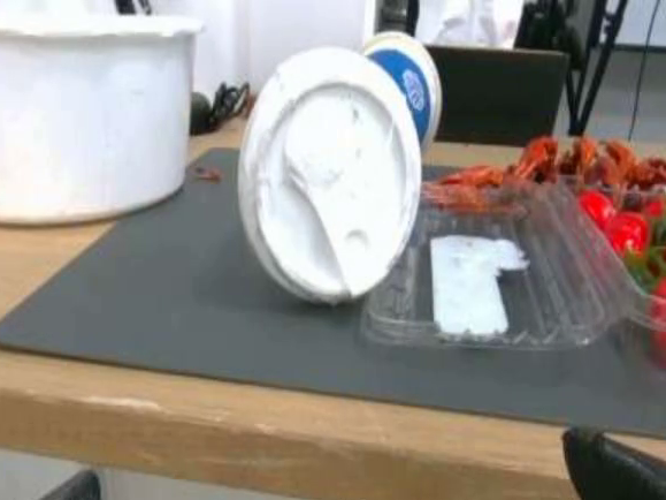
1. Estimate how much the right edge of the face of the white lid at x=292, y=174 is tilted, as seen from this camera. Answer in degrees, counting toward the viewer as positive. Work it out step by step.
Normal (right, down, forward): [0.13, 0.16, -0.98]
Result: -4
